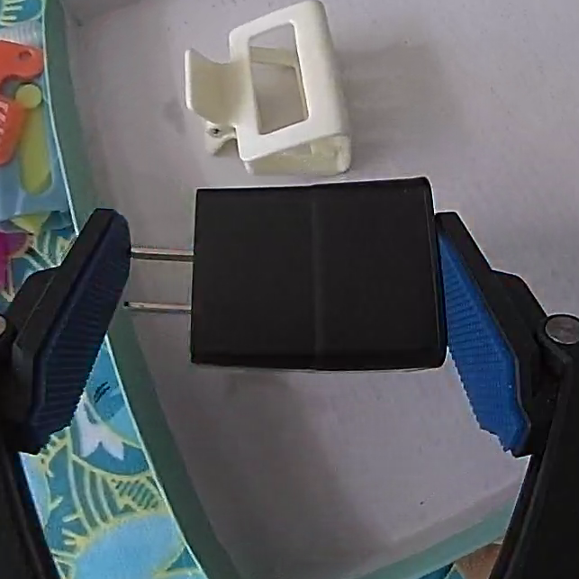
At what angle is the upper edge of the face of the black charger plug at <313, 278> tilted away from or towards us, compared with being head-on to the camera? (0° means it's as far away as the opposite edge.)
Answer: Away from us by 10 deg
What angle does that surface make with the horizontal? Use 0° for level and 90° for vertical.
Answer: 5 deg
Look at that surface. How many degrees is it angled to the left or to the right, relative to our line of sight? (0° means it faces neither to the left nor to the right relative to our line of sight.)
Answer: To the right by 4 deg
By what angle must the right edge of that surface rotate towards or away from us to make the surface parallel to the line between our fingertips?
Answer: Turn it away from us by 1 deg
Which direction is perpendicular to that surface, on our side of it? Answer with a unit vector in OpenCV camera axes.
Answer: [0.03, -0.16, -0.99]
